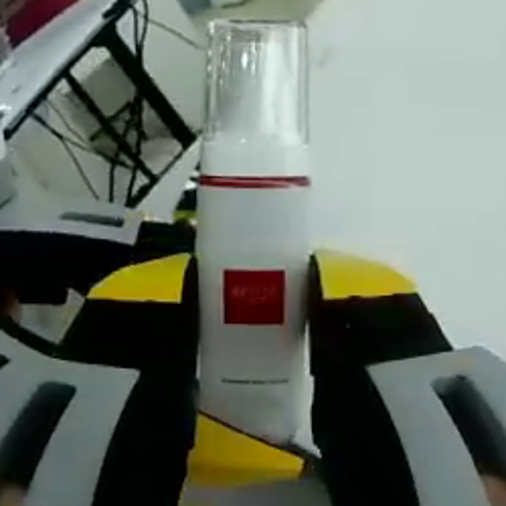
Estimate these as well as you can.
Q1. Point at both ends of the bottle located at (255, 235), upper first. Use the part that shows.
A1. (257, 22) and (251, 442)

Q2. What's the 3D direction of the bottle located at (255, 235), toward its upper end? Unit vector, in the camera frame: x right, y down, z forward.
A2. x=0.01, y=-0.97, z=-0.24

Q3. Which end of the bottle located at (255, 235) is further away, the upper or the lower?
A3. lower

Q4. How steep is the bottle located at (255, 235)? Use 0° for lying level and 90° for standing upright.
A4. 45 degrees

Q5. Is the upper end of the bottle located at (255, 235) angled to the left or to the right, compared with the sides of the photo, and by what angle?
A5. right by 1 degree

